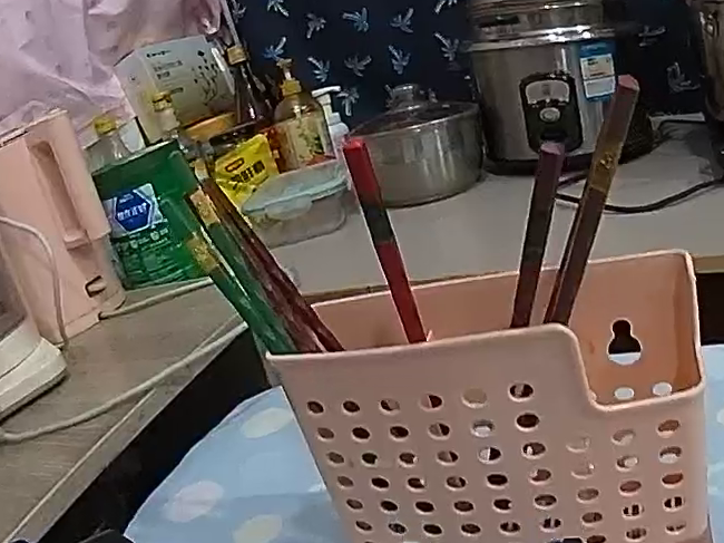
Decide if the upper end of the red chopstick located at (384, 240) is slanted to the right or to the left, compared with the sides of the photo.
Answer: To the left.
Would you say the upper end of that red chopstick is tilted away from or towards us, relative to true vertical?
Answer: Towards us.
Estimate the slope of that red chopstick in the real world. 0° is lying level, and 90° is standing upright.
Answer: 74 degrees.
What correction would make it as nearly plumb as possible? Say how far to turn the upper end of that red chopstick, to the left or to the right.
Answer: Turn it to the right by 2 degrees.
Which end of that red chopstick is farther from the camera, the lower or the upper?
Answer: The lower end.
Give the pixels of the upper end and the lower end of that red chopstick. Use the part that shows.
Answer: (350, 136) and (418, 343)
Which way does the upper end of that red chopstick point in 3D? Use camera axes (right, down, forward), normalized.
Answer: [-0.29, -0.78, -0.55]
